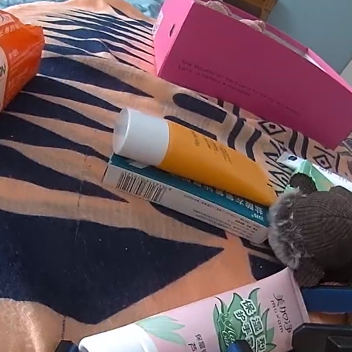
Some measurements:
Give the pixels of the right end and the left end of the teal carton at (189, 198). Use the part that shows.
(270, 231) and (105, 170)
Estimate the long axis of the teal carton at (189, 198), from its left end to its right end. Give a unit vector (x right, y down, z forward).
(0.91, 0.34, 0.23)
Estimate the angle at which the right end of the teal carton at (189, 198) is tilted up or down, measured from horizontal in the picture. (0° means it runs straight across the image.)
Down by 20°
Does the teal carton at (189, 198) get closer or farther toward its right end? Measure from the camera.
Farther
